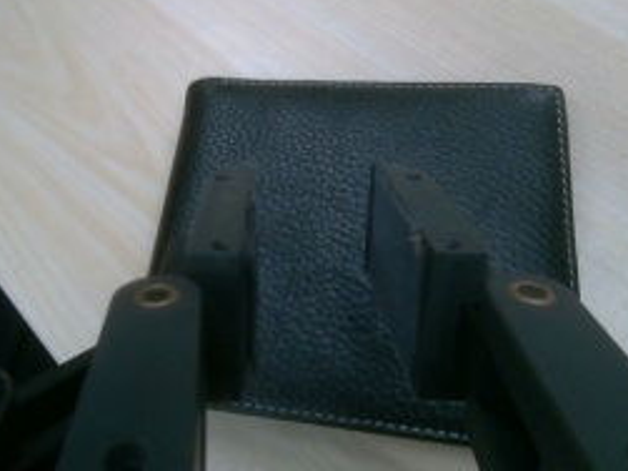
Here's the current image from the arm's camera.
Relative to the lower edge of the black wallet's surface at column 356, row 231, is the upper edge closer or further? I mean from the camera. further
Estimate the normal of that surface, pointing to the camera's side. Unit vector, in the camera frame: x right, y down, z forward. x=-0.08, y=-0.29, z=-0.95
